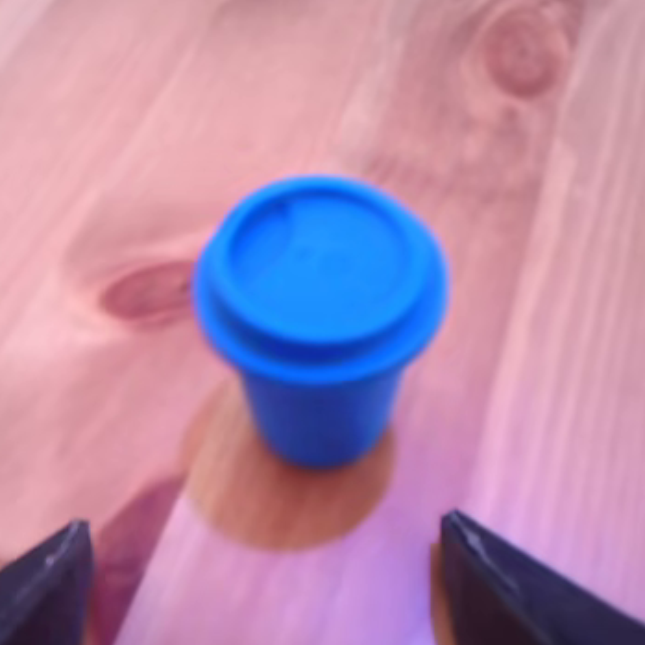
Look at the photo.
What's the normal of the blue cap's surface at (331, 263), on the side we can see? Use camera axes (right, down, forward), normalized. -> [0.00, -0.59, -0.81]
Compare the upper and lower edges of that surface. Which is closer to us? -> Lower
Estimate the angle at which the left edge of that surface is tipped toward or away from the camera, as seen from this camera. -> Toward by 1°
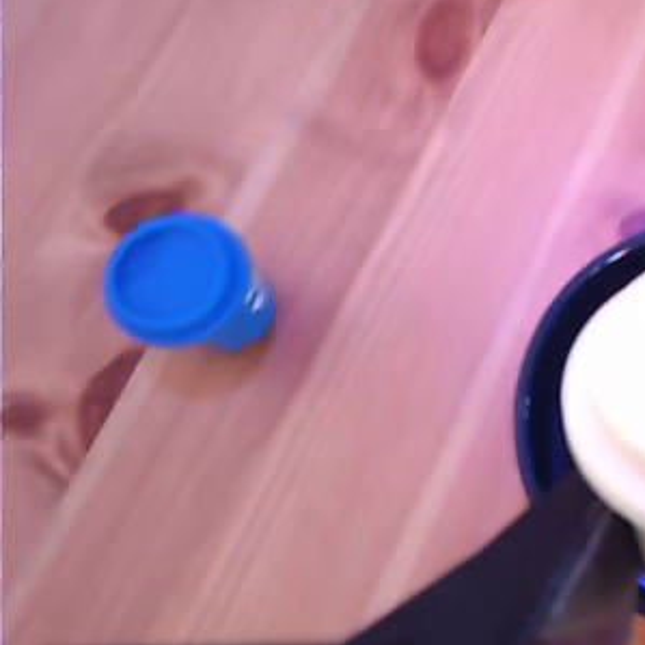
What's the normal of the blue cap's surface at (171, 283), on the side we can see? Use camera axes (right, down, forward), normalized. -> [-0.28, -0.22, -0.93]
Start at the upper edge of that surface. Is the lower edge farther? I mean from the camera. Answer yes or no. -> No
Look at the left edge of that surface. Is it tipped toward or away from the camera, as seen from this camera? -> Away
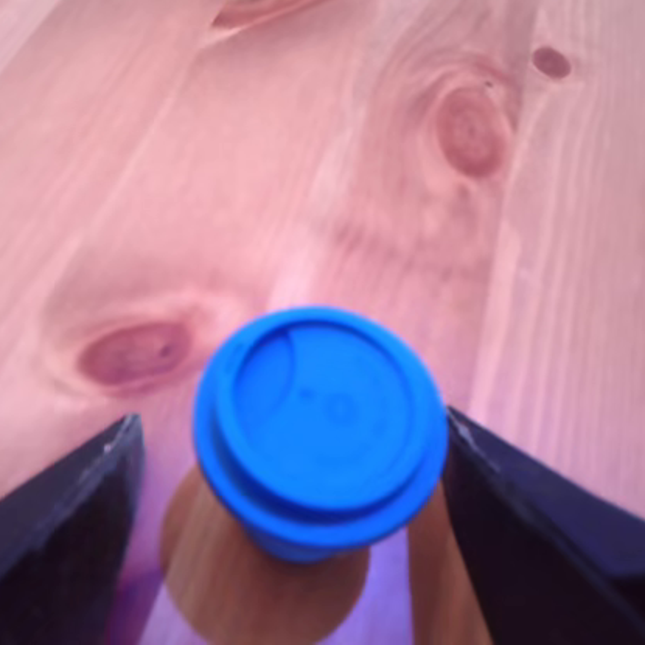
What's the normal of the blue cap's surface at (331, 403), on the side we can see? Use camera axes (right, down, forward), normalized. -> [0.13, -0.50, -0.86]
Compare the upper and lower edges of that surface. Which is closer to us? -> Lower
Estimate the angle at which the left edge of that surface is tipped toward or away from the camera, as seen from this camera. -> Toward by 9°
